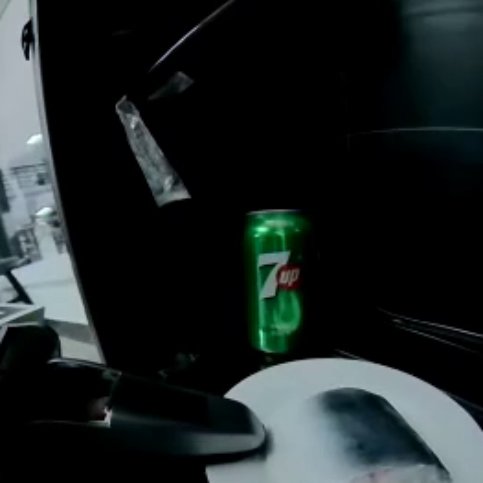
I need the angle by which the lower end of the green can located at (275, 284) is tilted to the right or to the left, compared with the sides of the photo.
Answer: Right by 1 degree
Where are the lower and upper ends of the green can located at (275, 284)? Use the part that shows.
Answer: (275, 353) and (272, 210)
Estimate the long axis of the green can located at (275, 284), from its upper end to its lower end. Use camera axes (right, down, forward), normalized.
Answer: (0.08, 1.00, 0.05)
